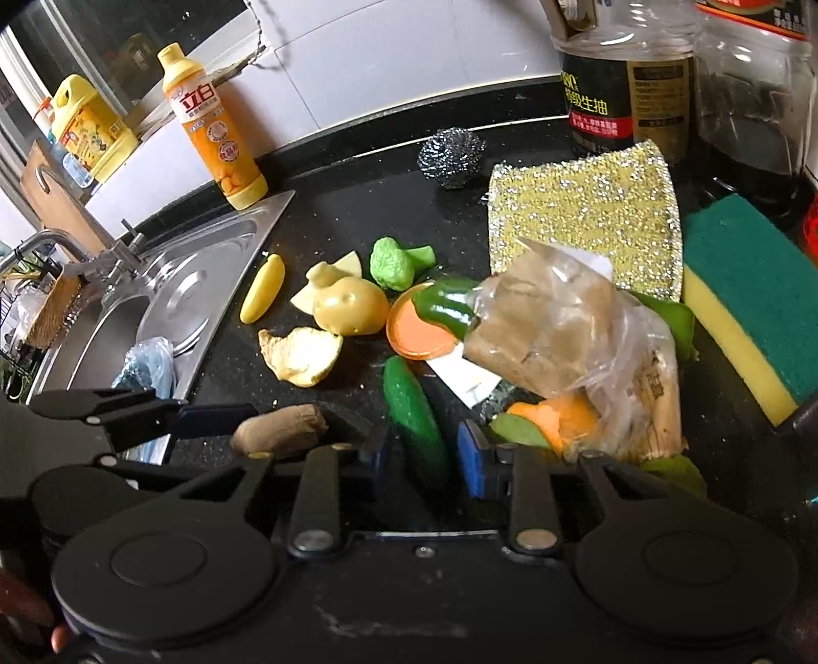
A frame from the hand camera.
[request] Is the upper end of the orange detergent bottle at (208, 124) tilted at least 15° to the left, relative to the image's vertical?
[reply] yep
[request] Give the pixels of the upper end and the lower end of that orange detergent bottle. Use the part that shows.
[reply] (165, 47) and (255, 201)
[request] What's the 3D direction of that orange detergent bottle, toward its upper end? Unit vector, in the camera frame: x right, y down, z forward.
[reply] (-0.36, -0.66, -0.66)
